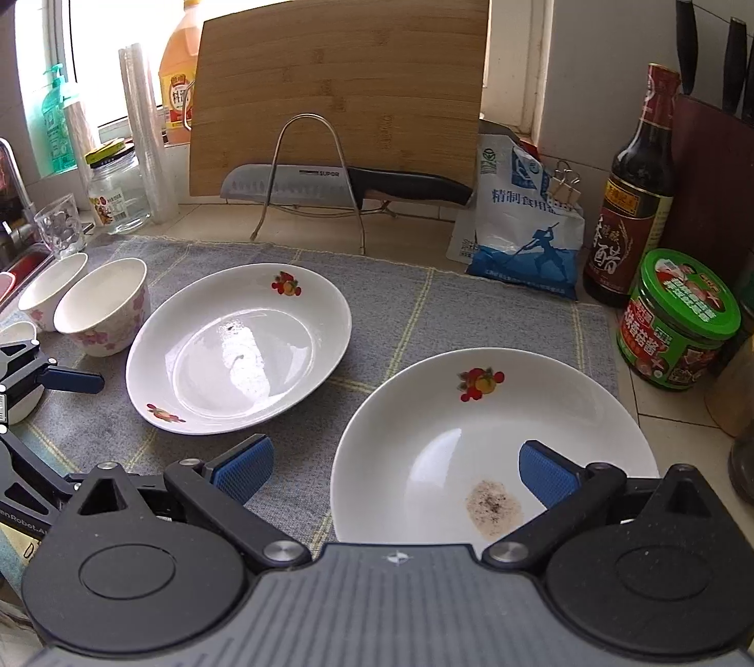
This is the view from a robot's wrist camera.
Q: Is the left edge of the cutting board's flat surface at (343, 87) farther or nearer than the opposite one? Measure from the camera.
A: Farther
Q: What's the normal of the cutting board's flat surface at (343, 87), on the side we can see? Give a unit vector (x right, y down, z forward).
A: (-0.23, 0.39, -0.89)
